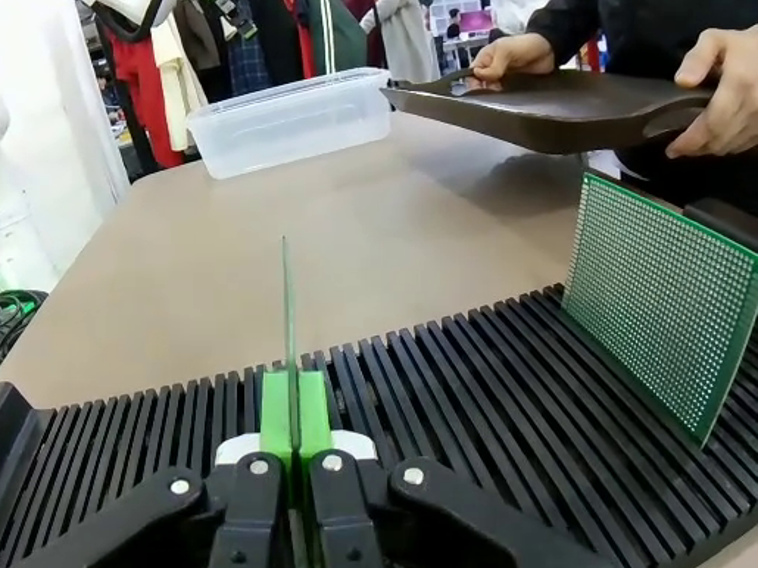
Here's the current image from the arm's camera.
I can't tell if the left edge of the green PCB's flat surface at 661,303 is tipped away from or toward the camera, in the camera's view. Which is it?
Away from the camera.
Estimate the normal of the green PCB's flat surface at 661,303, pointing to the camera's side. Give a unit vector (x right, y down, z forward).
[-0.97, 0.05, -0.24]
